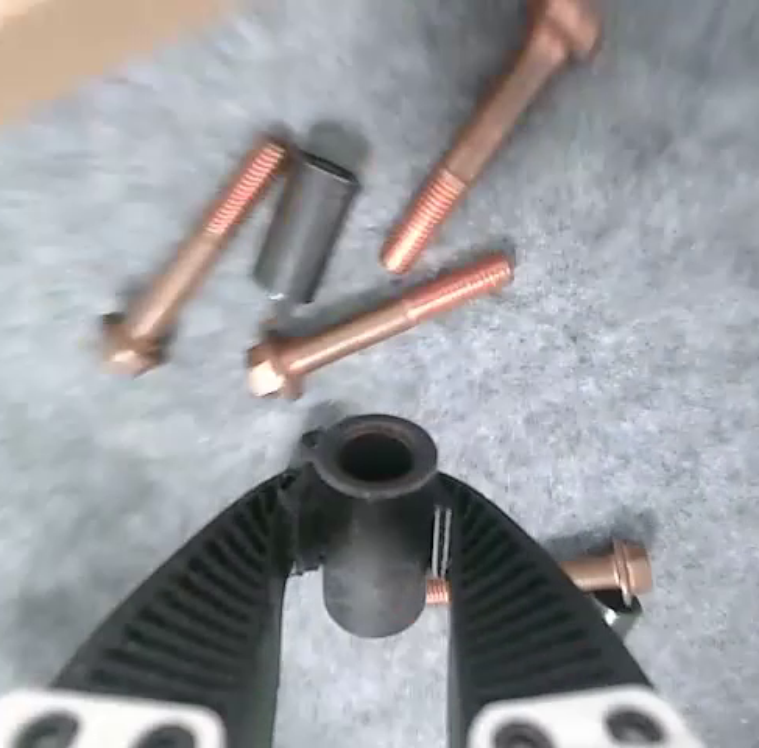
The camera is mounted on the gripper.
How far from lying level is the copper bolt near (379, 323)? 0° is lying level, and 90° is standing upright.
5 degrees

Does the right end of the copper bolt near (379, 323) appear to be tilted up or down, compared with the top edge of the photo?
up

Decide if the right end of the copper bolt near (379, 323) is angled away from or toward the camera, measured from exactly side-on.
toward

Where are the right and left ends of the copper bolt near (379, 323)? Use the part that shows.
(511, 266) and (246, 380)

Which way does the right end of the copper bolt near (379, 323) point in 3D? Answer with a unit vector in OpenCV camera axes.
x=0.91, y=-0.38, z=-0.17

